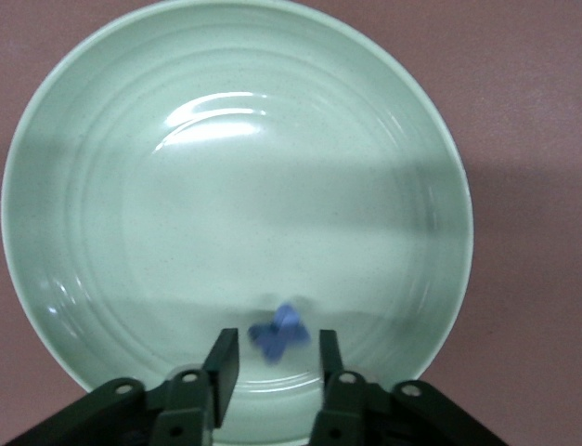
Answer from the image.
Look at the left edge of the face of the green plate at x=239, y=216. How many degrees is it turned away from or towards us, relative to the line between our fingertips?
1 deg away.

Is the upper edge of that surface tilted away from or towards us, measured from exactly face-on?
Towards.

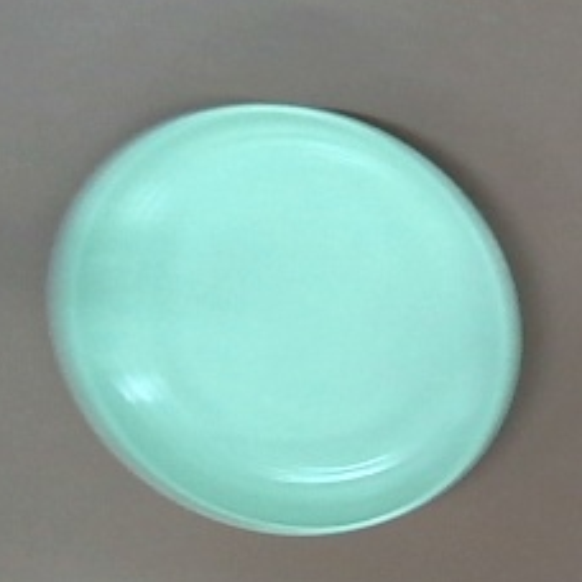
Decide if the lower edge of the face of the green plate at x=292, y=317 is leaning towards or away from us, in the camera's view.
Away.

